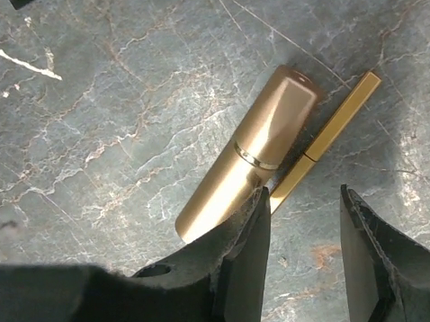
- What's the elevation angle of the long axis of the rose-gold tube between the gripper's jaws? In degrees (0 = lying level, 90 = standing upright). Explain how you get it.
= Ends: lower <185, 242>; upper <307, 77>
Axis, upper to lower (right, down, forward): x=-0.51, y=0.74, z=0.44
Up: x=-0.32, y=0.38, z=-0.87
Result: 4°
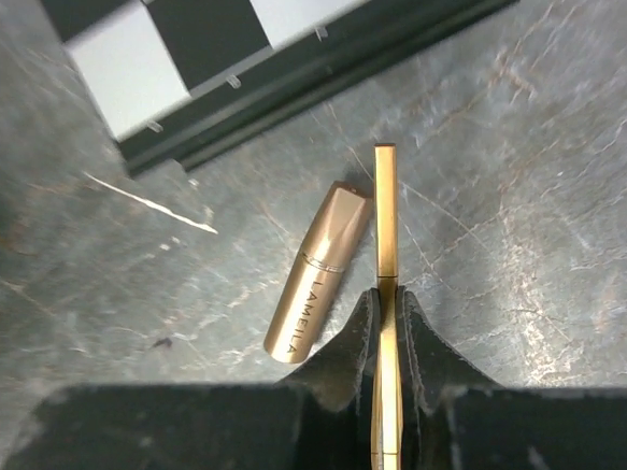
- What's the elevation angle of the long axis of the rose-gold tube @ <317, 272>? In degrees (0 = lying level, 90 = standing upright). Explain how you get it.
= Ends: lower <282, 361>; upper <350, 185>
Axis, upper to lower (right, down, forward): x=-0.34, y=0.91, z=0.25
Up: x=-0.31, y=0.18, z=-0.93
Result: 2°
